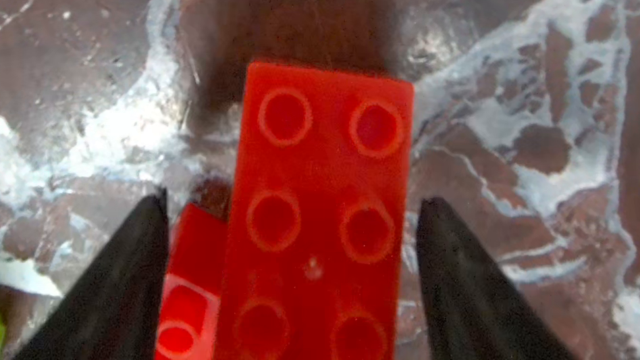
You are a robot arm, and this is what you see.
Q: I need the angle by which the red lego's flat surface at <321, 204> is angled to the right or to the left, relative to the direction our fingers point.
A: 2° to the left
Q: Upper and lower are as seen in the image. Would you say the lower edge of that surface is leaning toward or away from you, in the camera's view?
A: away from me
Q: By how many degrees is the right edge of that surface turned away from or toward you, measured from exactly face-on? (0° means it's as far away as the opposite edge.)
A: 3° away from me
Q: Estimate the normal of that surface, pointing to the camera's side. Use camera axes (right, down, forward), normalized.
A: (0.05, 0.31, -0.95)
